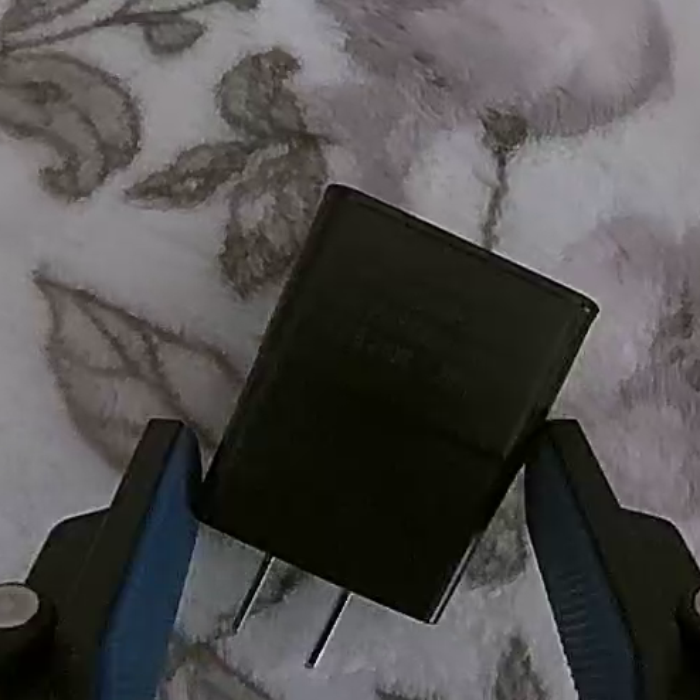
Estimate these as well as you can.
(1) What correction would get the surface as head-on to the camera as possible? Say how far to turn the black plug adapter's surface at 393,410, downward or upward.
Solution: turn it upward by 10 deg
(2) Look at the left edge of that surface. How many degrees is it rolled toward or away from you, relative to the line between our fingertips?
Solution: away from me by 2 deg
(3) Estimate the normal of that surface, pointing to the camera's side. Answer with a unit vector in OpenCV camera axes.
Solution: [-0.02, 0.10, -0.99]
